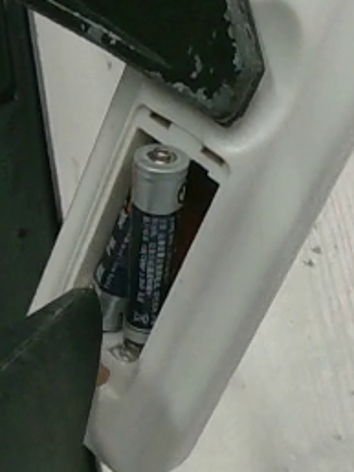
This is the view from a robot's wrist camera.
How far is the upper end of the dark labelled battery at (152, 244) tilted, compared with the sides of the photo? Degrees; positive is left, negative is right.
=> -6
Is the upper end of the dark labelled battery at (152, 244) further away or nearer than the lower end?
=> Nearer
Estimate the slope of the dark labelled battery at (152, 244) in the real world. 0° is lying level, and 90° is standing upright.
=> 47 deg
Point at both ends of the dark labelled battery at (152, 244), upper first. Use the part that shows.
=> (162, 145) and (142, 344)
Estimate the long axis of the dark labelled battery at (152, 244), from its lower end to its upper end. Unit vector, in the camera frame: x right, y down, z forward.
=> (0.10, -0.84, -0.54)
